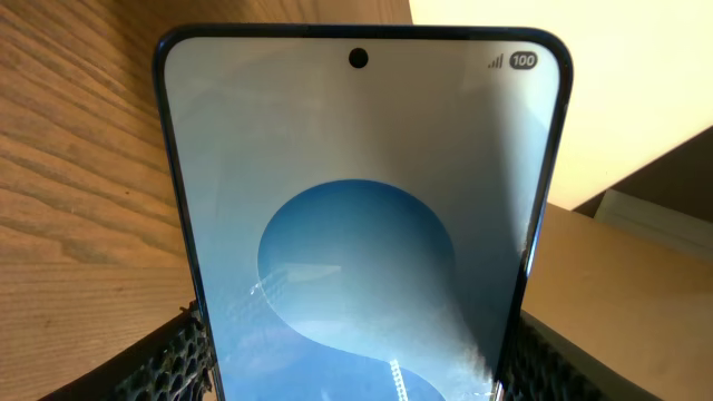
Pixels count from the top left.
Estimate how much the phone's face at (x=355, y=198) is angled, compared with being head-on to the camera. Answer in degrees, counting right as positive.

-3

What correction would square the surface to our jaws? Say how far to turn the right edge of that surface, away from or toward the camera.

Turn it away from the camera by 2°

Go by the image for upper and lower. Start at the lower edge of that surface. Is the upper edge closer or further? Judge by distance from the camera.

Closer

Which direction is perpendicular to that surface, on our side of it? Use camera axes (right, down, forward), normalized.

x=-0.04, y=0.35, z=-0.93

